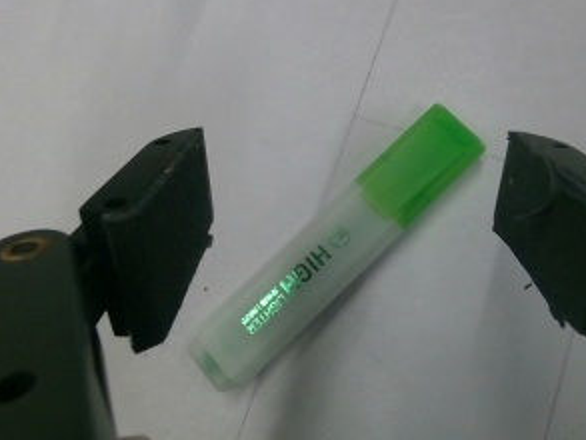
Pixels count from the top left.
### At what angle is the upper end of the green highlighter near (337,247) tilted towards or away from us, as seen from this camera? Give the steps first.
Ends: upper (461,122); lower (207,376)
Axis, lower to upper (right, down, forward): x=0.71, y=-0.70, z=-0.05
Result: 1° towards

